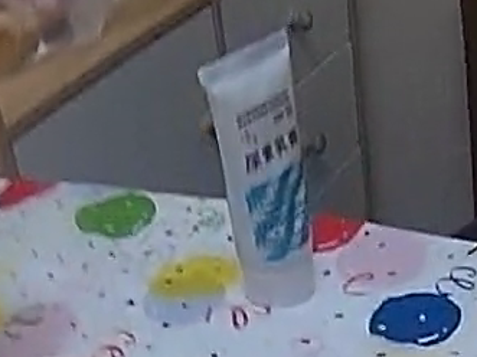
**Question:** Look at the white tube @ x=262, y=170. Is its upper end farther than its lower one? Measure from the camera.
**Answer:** No.

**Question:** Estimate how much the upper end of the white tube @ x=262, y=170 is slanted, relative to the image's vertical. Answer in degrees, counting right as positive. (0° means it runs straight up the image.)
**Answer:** -8

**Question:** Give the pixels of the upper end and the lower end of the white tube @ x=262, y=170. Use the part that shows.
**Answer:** x=242, y=35 and x=282, y=307

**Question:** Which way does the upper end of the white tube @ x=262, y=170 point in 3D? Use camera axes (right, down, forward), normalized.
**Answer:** x=-0.14, y=-0.92, z=-0.36

